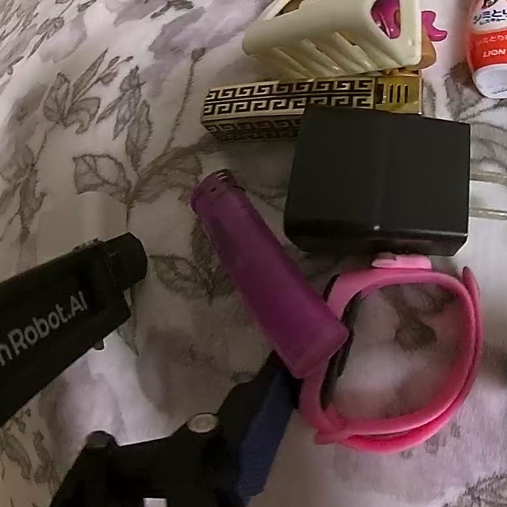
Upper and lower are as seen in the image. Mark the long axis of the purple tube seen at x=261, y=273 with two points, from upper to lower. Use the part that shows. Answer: x=204, y=178 and x=325, y=364
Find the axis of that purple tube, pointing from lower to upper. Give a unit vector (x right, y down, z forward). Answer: (-0.44, -0.66, 0.61)
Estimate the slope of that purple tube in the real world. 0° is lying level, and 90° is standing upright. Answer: 14°
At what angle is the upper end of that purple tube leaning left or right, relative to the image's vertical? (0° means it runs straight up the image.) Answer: left by 33°
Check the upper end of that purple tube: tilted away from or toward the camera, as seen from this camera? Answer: away from the camera
